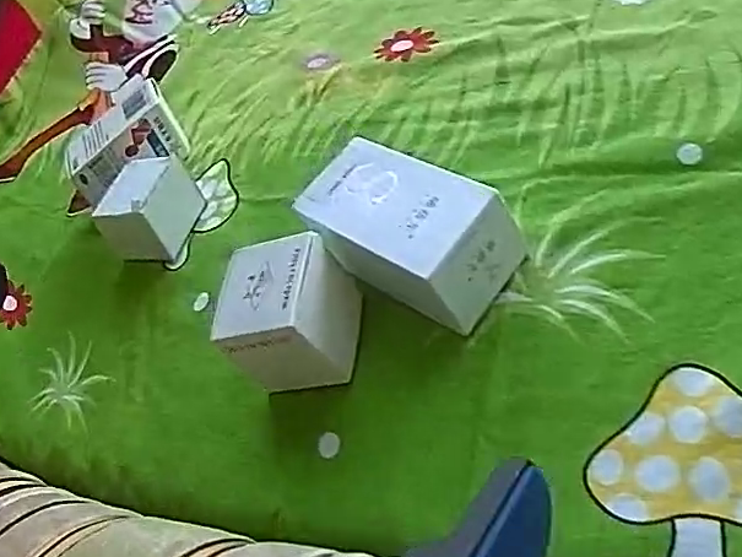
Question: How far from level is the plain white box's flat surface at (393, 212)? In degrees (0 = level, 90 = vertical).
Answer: 0 deg

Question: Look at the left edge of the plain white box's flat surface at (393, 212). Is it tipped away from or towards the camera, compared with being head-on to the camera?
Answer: Away

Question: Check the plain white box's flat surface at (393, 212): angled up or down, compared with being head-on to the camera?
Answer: Up

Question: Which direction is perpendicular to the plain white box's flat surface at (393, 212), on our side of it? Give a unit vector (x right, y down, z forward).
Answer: x=-0.45, y=-0.57, z=-0.69

